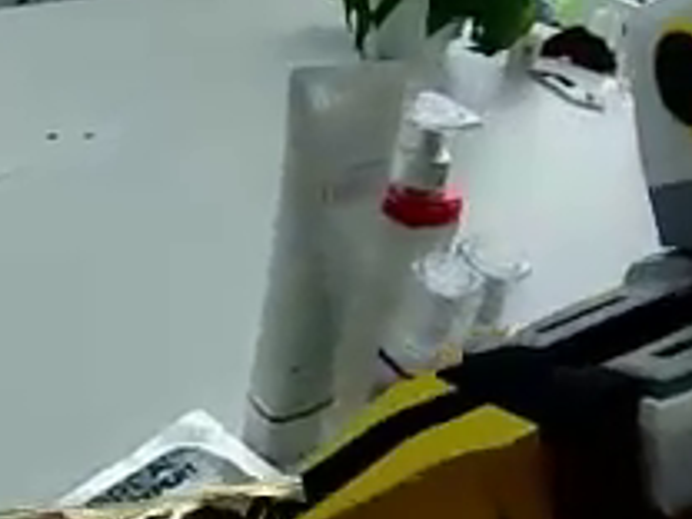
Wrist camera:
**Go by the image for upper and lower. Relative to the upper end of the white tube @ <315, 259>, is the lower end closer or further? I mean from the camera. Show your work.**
Ends: lower <273, 465>; upper <349, 53>
Axis, upper to lower (right, down, forward): [-0.19, 0.86, 0.47]
Result: further

